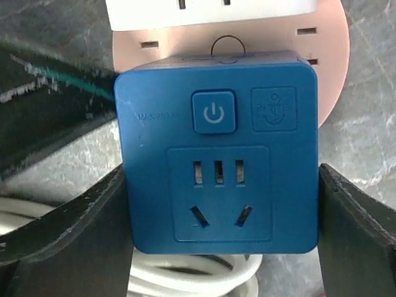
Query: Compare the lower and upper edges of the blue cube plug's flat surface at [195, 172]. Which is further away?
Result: The lower edge.
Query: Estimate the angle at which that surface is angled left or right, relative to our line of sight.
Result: 10 deg left.
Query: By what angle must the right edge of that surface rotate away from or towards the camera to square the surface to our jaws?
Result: Turn it 4 deg away from the camera.
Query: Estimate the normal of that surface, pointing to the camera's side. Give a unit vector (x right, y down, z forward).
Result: x=-0.15, y=0.25, z=-0.96
